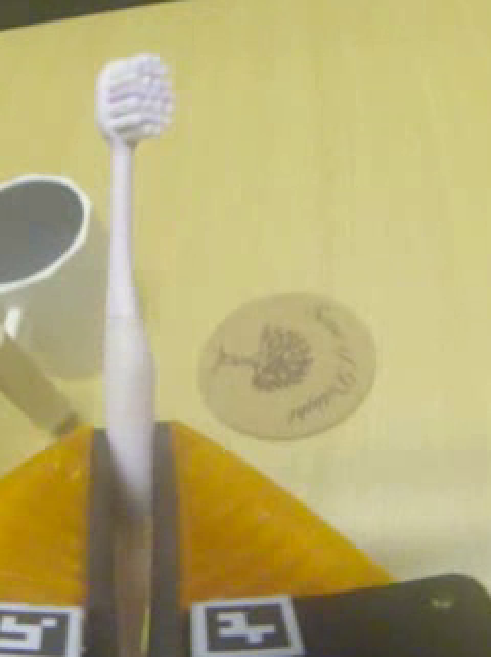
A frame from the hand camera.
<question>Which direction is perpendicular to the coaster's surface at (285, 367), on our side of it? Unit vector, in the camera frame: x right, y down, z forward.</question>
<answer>[-0.11, -0.45, -0.89]</answer>
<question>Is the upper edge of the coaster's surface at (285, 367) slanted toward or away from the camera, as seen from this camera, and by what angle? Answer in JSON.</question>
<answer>{"direction": "away", "degrees": 23}</answer>
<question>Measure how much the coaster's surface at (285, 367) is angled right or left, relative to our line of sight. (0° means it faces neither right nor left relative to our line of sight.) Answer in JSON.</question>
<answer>{"direction": "left", "degrees": 4}</answer>
